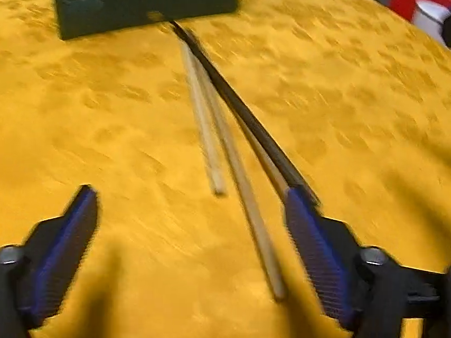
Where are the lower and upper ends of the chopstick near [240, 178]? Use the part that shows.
[282, 300] and [195, 55]

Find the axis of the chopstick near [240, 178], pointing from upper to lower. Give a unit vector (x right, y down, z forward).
(0.25, 0.76, -0.61)

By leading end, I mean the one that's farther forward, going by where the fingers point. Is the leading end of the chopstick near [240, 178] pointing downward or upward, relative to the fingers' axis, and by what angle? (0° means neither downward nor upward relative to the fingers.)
Upward by 24°.

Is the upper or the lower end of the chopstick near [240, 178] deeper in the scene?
The upper end.

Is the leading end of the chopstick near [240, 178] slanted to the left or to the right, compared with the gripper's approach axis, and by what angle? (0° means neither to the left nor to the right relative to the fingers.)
To the left by 10°.

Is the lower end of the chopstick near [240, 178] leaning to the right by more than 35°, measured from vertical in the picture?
No.

